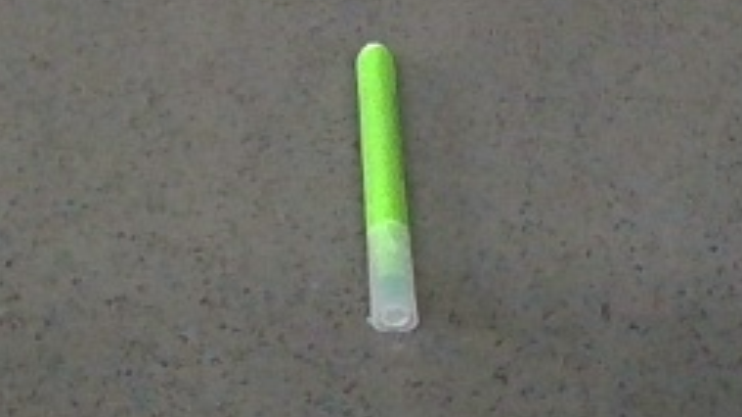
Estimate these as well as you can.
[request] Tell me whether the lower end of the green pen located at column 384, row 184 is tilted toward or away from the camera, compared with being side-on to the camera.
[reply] toward
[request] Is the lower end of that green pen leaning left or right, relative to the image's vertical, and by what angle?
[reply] right by 4°
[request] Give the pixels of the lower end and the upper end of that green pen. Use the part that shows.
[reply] column 395, row 331 and column 373, row 45
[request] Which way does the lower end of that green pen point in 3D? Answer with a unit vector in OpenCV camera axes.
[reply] [0.04, 0.76, -0.65]
